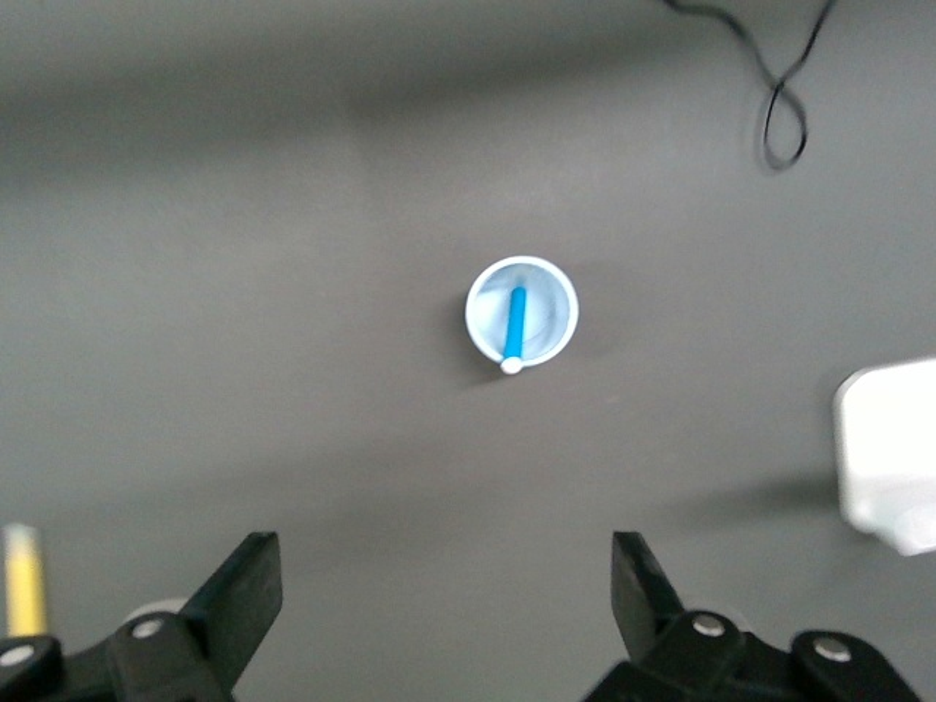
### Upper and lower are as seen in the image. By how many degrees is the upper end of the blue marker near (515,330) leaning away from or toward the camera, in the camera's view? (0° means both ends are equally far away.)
46 degrees away from the camera

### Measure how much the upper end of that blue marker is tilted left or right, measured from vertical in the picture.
6 degrees right

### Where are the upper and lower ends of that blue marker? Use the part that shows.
(519,286) and (511,374)

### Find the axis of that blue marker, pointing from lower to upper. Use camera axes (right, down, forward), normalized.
x=0.12, y=-0.73, z=0.68

